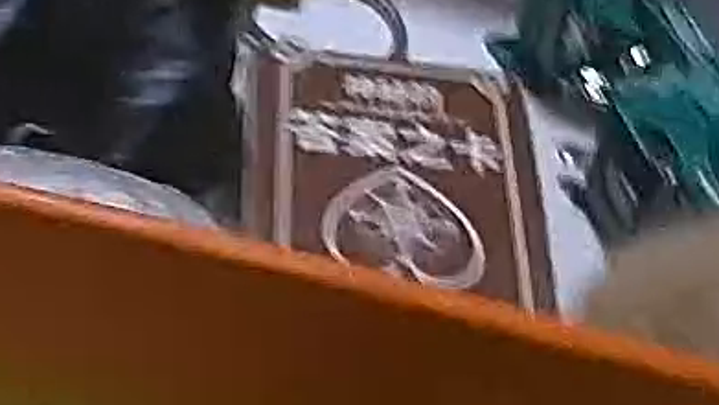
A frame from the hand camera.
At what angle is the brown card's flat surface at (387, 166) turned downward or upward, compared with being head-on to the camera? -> 44° upward.
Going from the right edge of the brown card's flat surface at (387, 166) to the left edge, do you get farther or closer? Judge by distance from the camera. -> Closer.
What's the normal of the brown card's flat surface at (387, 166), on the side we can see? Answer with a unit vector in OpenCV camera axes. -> [0.14, -0.66, -0.74]
